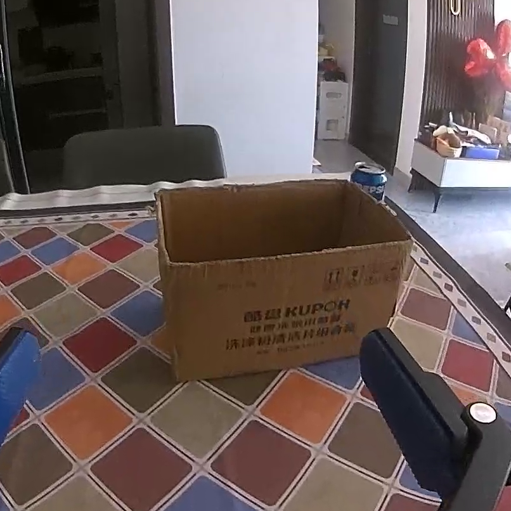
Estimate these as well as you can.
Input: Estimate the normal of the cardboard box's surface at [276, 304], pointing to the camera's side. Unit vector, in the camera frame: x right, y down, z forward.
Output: [0.23, 0.56, -0.80]
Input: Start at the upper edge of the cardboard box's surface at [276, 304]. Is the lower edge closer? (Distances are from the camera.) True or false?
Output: false
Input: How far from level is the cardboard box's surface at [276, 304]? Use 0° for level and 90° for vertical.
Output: 89°
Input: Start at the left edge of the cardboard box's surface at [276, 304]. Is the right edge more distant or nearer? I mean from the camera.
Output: more distant
